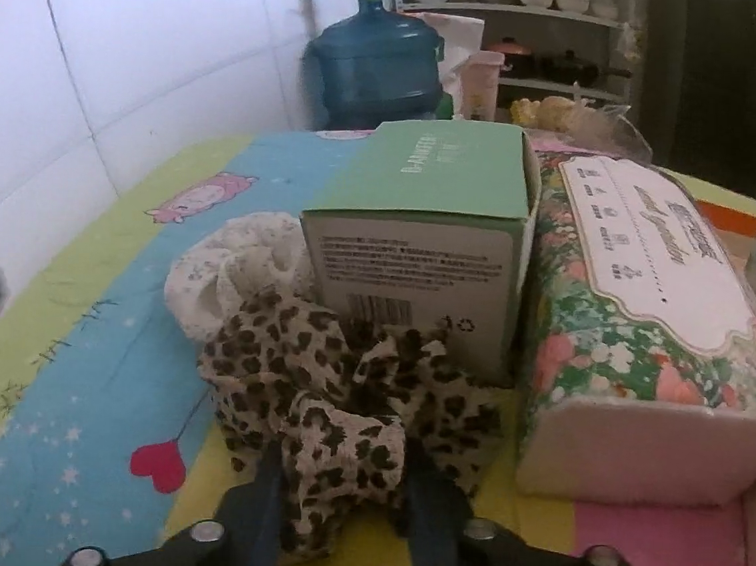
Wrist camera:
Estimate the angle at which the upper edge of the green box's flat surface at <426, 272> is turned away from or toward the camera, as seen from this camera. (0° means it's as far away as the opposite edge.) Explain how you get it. Normal (right, down, forward): [-0.28, 0.57, -0.77]
Result: Toward by 34 degrees
